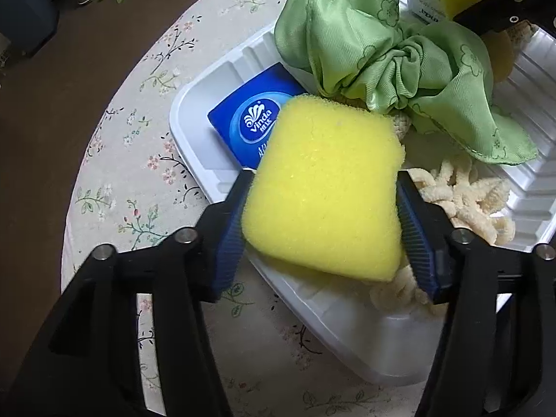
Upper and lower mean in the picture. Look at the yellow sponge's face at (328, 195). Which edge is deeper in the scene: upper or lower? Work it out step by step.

Normal (right, down, forward): (-0.08, -0.22, -0.97)
Result: the upper edge

